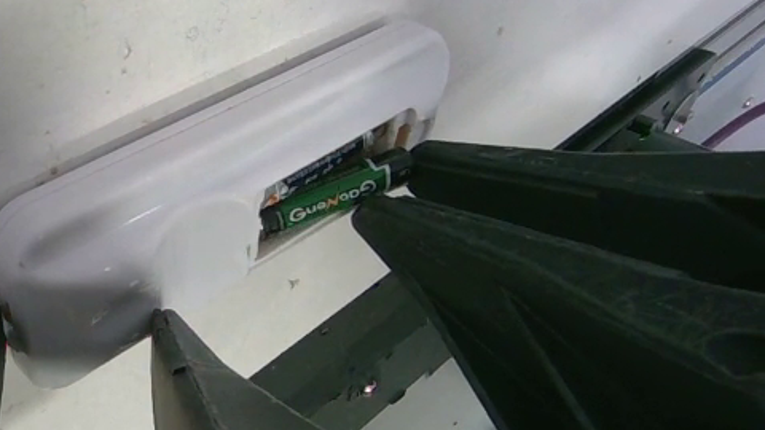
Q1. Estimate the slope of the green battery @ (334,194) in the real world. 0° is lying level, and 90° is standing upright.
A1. 9 degrees.

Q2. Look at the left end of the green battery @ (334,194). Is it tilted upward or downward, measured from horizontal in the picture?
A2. Downward.

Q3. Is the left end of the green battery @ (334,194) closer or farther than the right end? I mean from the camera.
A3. Closer.

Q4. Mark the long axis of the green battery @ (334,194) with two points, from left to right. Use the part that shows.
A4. (260,225) and (412,160)

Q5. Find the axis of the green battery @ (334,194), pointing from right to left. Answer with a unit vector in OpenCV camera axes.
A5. [-0.71, 0.34, -0.61]

